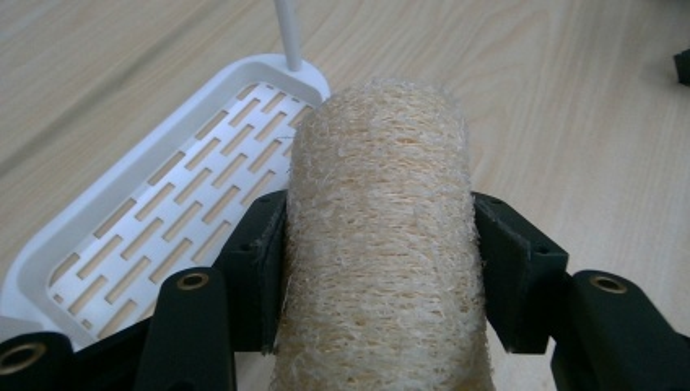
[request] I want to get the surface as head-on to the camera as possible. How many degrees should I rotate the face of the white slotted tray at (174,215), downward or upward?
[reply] turn it 26° downward
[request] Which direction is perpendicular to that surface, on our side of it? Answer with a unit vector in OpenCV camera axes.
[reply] [0.00, -0.45, -0.89]
